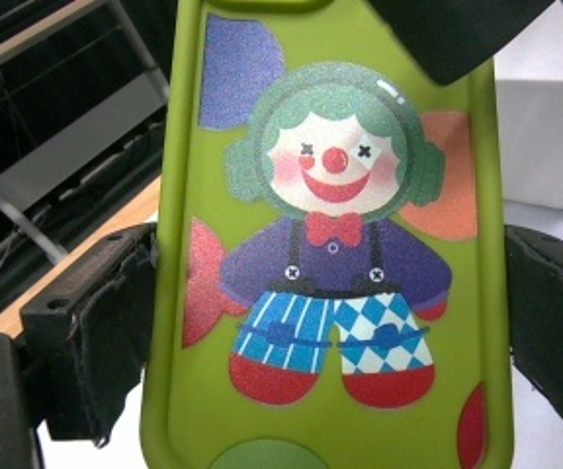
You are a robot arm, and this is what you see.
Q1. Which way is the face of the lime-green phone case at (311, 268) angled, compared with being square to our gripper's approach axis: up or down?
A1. up

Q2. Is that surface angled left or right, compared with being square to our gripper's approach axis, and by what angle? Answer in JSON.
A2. {"direction": "left", "degrees": 1}

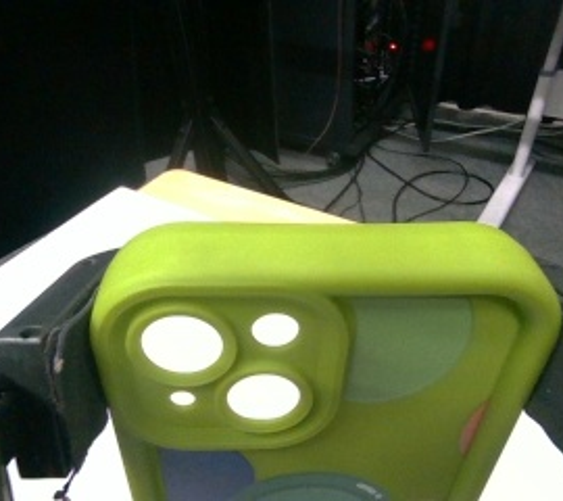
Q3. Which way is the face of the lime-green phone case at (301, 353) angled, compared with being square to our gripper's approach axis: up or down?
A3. down

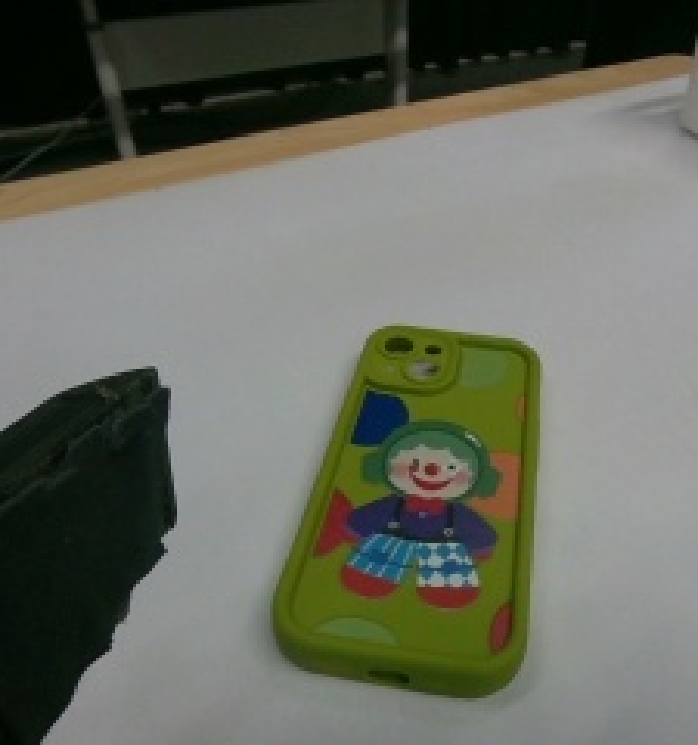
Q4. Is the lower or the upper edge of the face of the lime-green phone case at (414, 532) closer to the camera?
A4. lower

